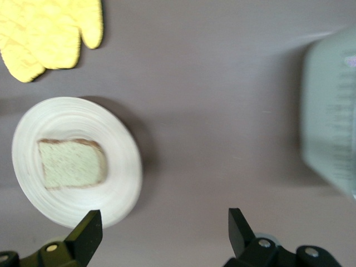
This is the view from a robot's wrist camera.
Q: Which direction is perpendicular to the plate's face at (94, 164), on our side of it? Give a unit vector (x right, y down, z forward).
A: x=-0.15, y=0.25, z=-0.96
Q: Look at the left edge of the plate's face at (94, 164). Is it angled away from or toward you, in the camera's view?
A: away from me
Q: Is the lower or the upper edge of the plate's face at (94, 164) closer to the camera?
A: the upper edge
